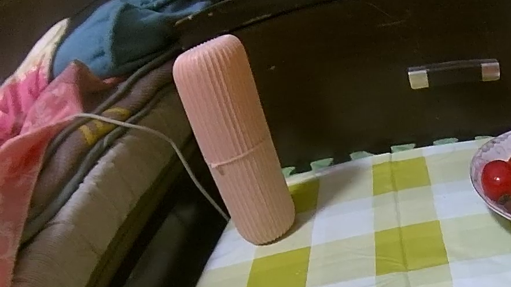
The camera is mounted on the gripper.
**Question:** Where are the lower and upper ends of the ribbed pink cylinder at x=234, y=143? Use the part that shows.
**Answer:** x=274, y=242 and x=201, y=44

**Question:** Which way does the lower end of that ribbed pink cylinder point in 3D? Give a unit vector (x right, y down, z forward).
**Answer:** [0.34, 0.87, 0.35]

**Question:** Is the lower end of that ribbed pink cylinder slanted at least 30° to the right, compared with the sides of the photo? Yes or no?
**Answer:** no

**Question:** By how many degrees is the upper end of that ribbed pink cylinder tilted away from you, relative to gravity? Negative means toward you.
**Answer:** -1

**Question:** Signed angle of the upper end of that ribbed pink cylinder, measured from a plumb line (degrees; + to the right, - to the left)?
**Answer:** 1

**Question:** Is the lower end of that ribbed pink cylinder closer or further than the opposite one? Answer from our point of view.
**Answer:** further

